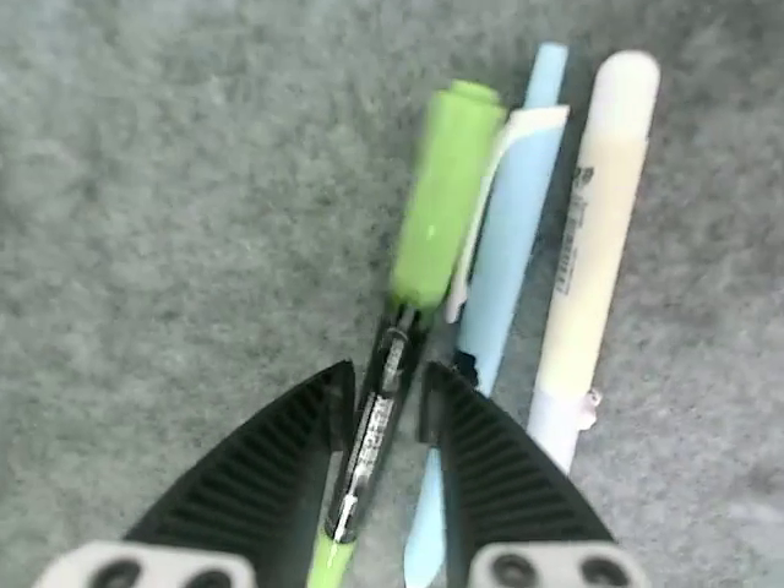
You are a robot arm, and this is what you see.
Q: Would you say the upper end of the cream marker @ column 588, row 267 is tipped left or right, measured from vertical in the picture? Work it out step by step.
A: Ends: upper column 636, row 51; lower column 545, row 466
Result: Right
